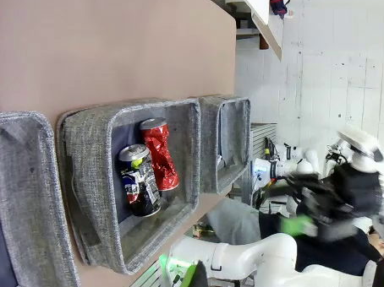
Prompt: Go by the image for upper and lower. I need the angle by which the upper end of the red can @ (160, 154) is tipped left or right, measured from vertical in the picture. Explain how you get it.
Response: Ends: upper (152, 118); lower (169, 190)
Result: Left by 13°.

